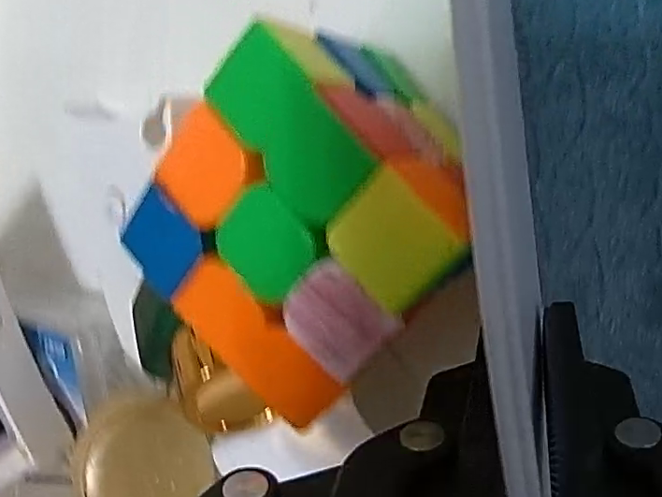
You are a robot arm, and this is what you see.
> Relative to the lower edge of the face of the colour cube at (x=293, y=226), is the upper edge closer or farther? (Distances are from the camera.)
Closer.
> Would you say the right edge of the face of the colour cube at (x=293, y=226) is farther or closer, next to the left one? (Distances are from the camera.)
Closer.
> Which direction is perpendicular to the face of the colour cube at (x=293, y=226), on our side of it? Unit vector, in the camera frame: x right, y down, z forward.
[-0.41, 0.22, -0.88]
